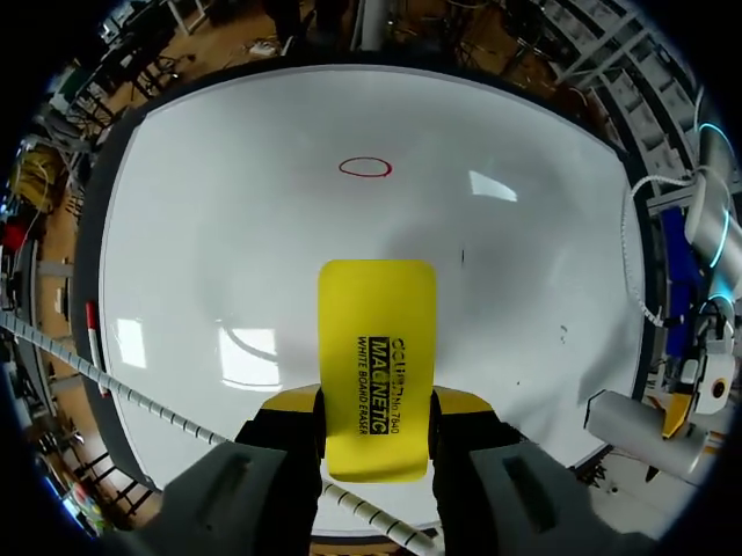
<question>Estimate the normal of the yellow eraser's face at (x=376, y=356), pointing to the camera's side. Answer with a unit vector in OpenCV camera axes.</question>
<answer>(-0.05, -0.14, -0.99)</answer>
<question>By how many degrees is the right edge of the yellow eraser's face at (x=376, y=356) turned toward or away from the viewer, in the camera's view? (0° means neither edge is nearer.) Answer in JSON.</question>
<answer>{"direction": "toward", "degrees": 2}</answer>
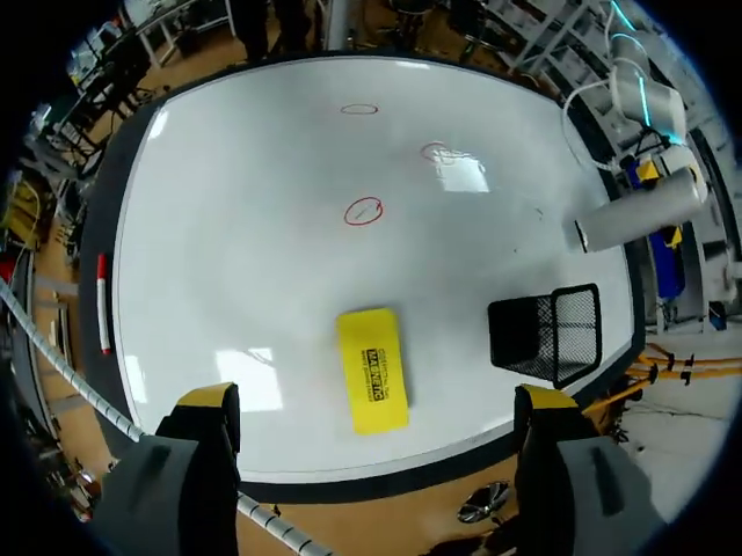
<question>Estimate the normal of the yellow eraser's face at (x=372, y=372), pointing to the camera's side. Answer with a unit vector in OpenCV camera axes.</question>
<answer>(0.08, -0.18, -0.98)</answer>
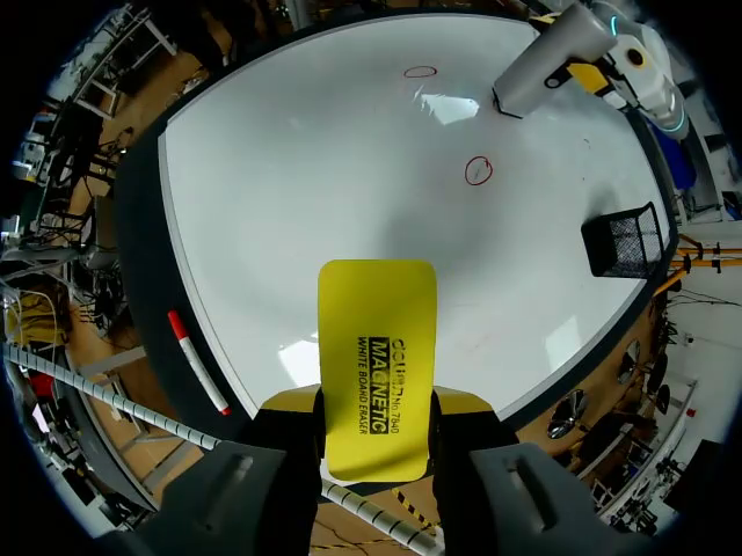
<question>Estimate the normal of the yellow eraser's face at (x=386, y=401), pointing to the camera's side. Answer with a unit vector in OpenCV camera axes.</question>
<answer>(0.07, -0.05, -1.00)</answer>
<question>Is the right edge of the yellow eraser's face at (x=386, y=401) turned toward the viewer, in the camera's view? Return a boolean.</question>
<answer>False</answer>
